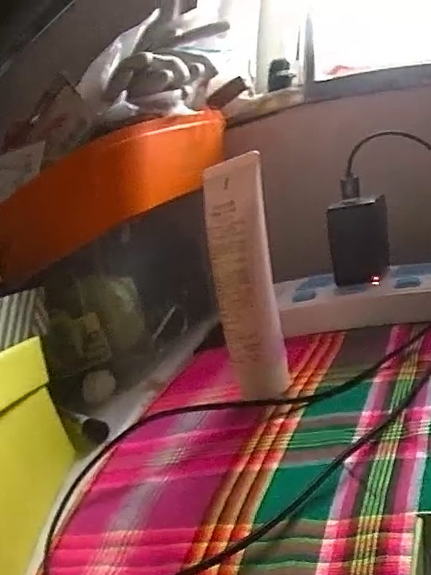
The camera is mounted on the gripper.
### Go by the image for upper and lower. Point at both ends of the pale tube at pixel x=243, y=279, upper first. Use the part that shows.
x=231, y=157 and x=268, y=400

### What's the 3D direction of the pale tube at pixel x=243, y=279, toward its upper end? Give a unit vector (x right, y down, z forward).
[-0.25, -0.96, -0.15]

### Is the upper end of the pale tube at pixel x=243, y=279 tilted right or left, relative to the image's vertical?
Left.

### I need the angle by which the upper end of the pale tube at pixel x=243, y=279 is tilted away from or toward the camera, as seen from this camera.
9° toward the camera.

